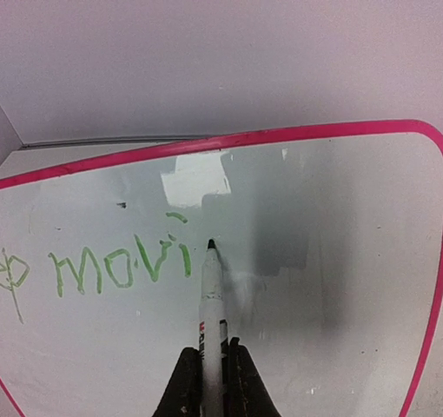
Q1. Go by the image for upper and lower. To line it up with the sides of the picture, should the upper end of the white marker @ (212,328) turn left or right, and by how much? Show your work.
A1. Ends: upper (210,240); lower (215,416)
Result: Turn it right by 1 degree

